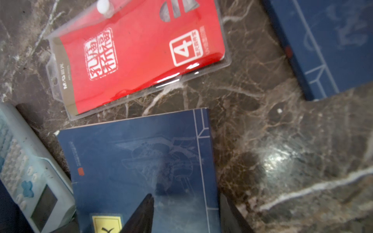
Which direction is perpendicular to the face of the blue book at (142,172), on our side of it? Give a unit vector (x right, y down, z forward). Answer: (-0.20, 0.09, -0.98)
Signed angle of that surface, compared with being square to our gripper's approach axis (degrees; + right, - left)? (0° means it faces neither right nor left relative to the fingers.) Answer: -14
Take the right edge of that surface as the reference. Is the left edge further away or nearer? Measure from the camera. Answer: Further away.
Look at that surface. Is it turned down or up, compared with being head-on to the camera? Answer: Down.
